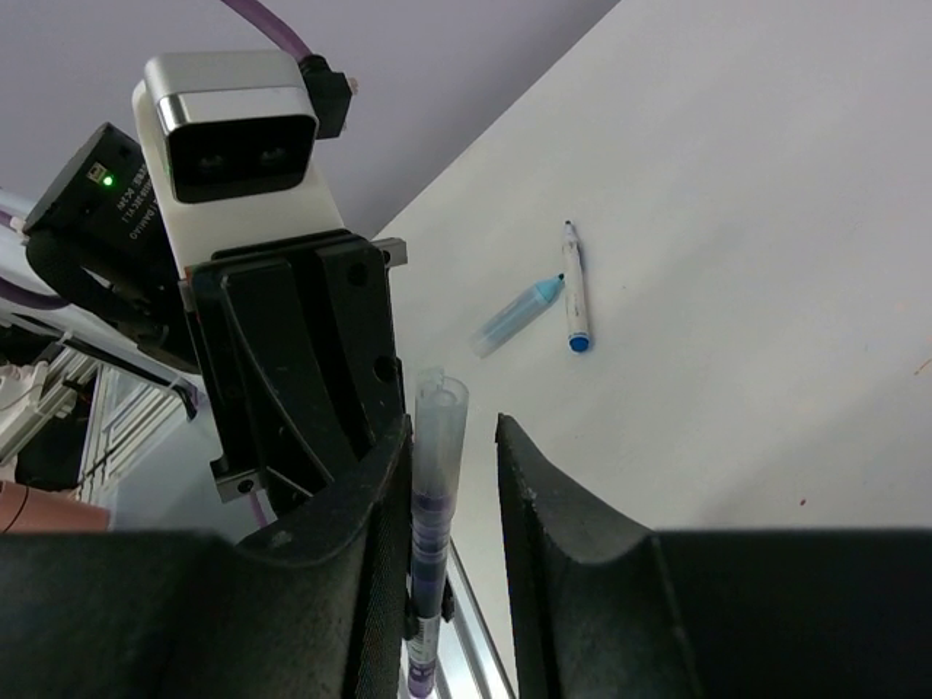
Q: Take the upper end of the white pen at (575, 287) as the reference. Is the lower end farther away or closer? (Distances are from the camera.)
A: Closer.
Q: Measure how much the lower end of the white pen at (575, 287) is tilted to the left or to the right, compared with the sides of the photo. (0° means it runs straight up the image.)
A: 4 deg right.
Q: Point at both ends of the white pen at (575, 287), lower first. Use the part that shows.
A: (579, 352) and (570, 221)
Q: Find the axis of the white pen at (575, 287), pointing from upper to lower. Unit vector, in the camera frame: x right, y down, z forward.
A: (-0.05, 0.82, -0.56)
